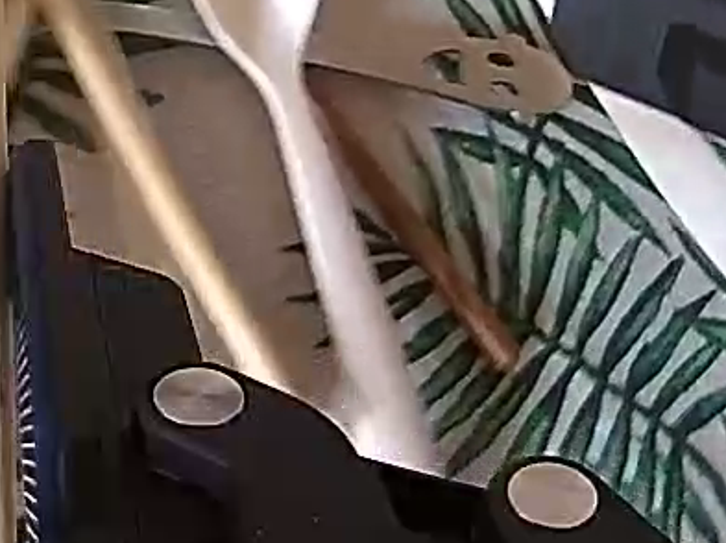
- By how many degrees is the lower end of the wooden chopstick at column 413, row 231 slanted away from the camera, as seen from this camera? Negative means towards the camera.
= -5
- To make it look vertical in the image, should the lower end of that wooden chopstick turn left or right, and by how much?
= turn it 37° left
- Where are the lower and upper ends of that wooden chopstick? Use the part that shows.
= column 514, row 368 and column 310, row 95
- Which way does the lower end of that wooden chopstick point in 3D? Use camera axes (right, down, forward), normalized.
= x=0.59, y=0.80, z=-0.09
